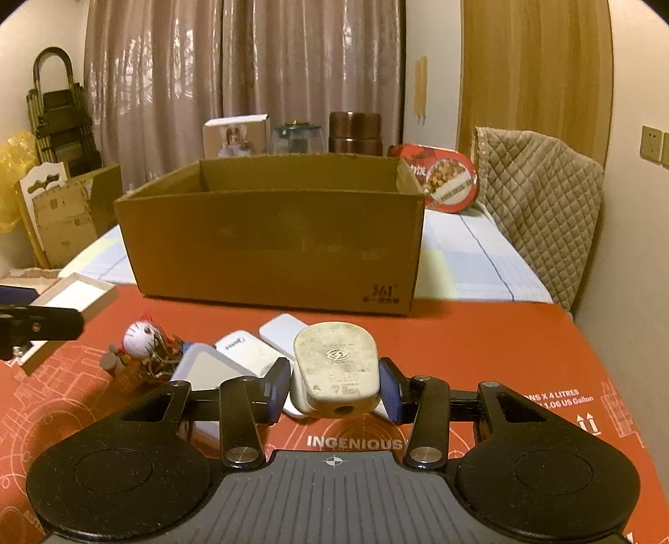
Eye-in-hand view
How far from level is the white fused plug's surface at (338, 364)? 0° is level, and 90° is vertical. 9 deg
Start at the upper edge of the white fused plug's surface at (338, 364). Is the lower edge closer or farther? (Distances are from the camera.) Closer
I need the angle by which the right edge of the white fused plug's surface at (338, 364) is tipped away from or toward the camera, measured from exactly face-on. Away from the camera by 6 deg
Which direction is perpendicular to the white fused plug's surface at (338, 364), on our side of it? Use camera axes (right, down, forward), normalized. [0.08, -0.78, -0.62]
